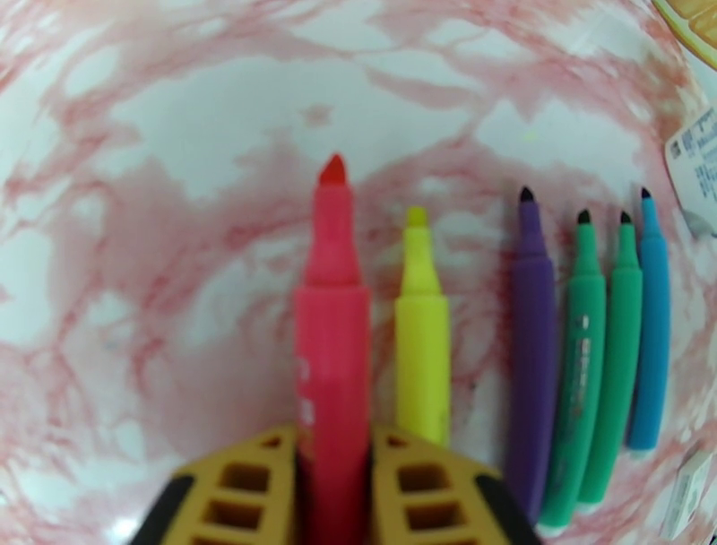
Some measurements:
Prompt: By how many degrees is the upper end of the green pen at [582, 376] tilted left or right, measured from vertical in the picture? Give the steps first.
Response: Ends: upper [580, 210]; lower [548, 535]
Result: 6 degrees right

